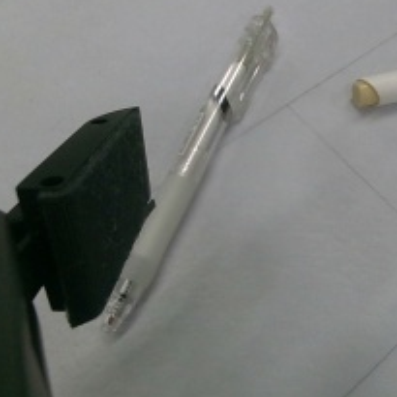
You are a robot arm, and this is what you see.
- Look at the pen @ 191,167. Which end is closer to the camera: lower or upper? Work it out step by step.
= Ends: upper 275,12; lower 104,329
Axis, lower to upper (right, down, forward): (0.42, -0.83, 0.36)
Result: The lower end
